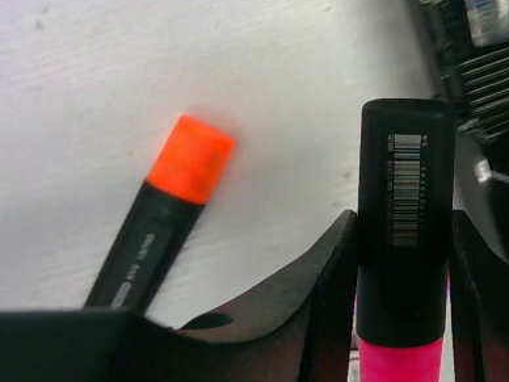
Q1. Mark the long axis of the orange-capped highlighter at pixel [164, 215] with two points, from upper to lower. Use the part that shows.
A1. [210, 125] and [112, 314]

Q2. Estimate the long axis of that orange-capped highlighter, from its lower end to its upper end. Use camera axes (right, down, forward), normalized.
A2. [0.43, -0.88, -0.20]

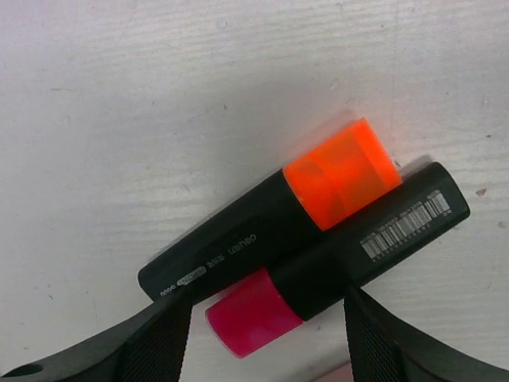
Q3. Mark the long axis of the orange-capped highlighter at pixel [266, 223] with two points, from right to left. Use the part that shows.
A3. [384, 150] and [148, 296]

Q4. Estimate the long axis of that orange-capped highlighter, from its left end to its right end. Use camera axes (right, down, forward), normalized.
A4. [0.82, -0.53, -0.23]

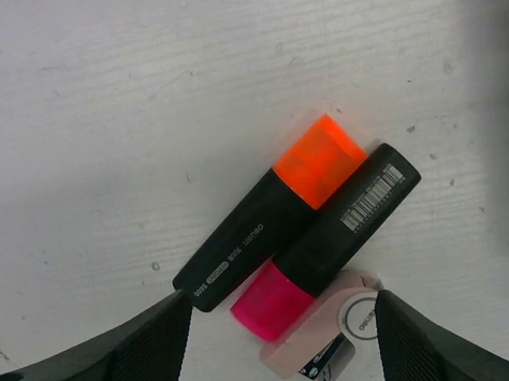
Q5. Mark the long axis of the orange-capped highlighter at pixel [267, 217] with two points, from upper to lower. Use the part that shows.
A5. [347, 134] and [187, 300]

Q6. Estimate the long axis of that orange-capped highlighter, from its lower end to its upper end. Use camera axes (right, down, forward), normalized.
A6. [0.67, -0.71, -0.20]

